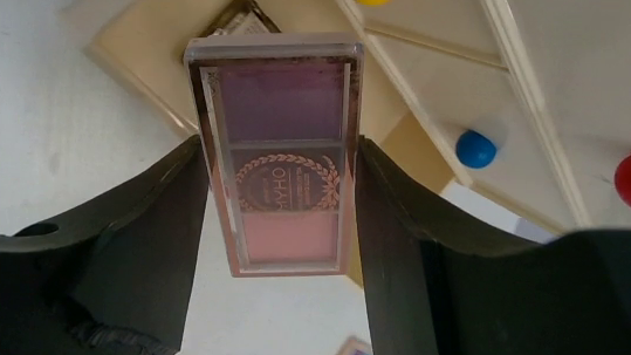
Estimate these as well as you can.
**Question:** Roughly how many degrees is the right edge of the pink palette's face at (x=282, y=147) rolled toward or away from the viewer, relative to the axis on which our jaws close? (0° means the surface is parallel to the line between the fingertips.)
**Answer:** 1 deg away from the viewer

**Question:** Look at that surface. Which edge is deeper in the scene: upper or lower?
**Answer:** The lower edge

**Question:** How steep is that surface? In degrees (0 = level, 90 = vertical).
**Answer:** 36 deg

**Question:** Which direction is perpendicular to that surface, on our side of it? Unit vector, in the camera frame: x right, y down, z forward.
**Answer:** x=0.03, y=0.72, z=-0.69

